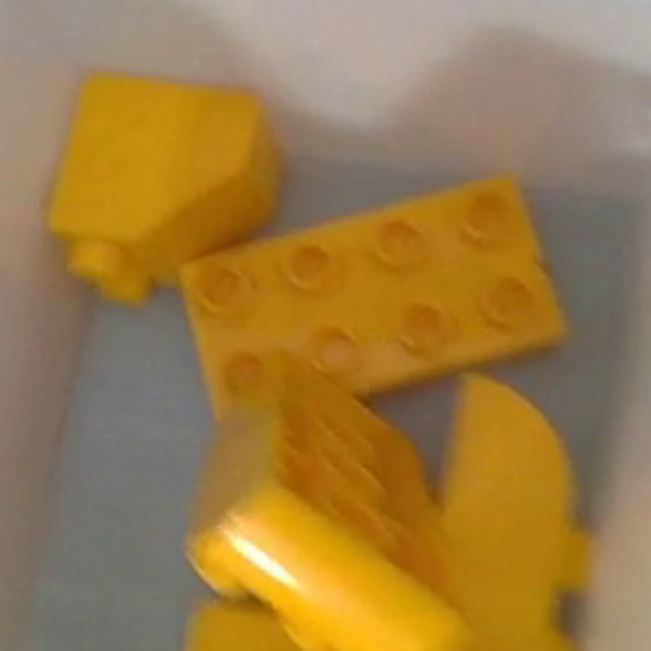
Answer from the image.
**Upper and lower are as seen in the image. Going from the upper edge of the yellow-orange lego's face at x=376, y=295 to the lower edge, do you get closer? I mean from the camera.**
Yes

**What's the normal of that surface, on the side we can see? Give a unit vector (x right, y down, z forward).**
[-0.08, -0.16, -0.98]

